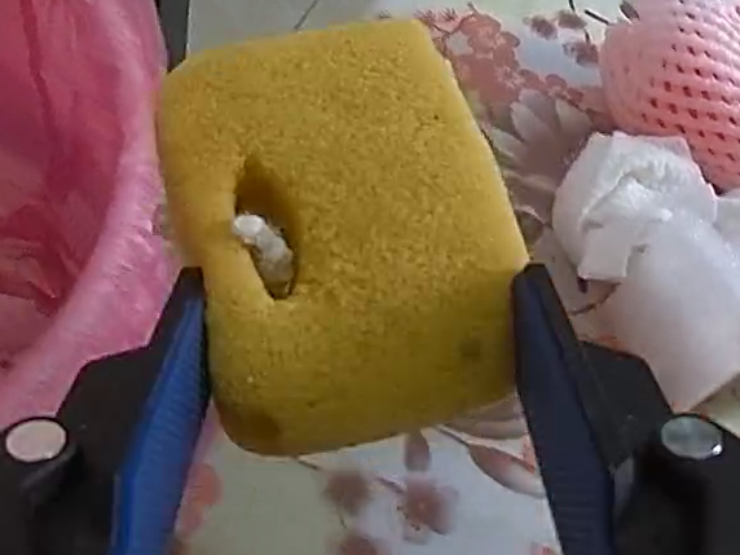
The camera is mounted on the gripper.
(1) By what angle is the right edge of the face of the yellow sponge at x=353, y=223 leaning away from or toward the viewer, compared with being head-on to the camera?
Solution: Away from the viewer by 6°.
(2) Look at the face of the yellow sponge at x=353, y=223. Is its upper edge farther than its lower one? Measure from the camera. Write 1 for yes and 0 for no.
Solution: 1
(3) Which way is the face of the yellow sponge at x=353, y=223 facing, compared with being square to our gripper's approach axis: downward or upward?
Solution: Upward.
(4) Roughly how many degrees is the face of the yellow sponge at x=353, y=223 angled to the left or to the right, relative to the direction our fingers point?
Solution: To the right by 7°.
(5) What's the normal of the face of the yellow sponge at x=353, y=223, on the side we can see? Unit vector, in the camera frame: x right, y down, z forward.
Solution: [0.11, -0.24, -0.96]
